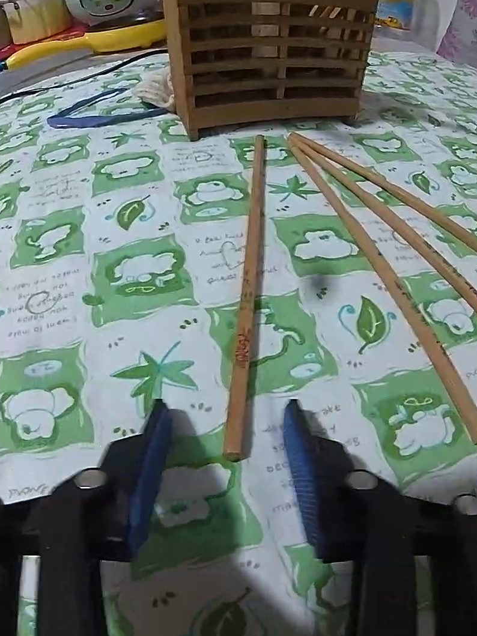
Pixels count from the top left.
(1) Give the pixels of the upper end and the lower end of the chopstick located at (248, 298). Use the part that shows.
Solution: (262, 135) and (231, 461)
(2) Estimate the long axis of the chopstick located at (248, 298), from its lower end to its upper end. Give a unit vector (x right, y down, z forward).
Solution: x=0.09, y=-0.82, z=0.57
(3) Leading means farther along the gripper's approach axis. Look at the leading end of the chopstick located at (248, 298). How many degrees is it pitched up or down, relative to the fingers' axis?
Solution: 40° up
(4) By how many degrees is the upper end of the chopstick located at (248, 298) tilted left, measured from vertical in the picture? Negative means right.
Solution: -5
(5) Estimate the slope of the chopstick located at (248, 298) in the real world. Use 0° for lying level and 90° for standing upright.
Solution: 0°
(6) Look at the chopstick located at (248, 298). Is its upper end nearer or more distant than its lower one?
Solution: more distant
